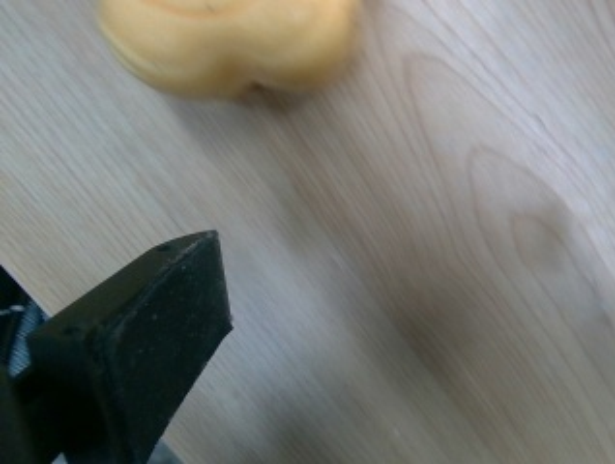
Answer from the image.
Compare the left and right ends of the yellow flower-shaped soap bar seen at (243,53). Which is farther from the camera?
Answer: the left end
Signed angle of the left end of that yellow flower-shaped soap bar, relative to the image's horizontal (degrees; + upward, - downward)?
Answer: -1
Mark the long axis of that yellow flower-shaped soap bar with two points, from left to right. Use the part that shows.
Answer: (108,54) and (358,51)
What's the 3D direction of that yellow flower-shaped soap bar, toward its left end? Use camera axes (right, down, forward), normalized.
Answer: [-0.98, 0.03, 0.18]
